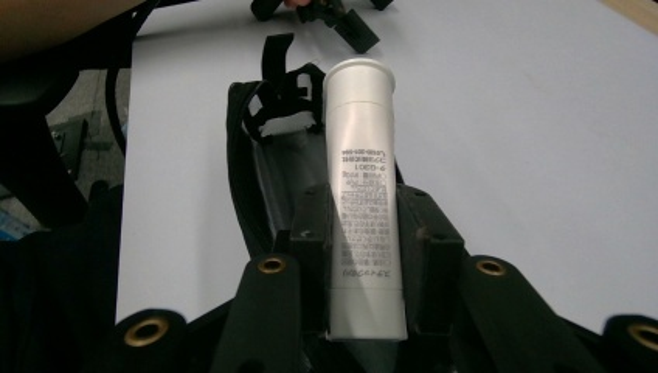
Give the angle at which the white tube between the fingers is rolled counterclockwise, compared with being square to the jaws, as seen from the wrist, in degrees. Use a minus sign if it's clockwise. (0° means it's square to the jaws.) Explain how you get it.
Ends: upper [357, 59]; lower [374, 339]
Axis, lower to upper (right, down, forward): x=-0.01, y=-0.91, z=0.41
Fingers: x=-0.01, y=-0.31, z=0.95
Result: 1
